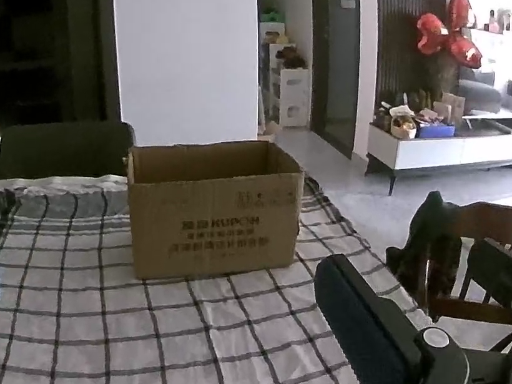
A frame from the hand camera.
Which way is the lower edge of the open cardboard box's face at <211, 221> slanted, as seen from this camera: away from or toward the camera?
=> away
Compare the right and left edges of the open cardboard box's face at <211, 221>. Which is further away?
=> right
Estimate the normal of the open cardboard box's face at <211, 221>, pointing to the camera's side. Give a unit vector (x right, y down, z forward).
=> [0.27, 0.43, -0.86]
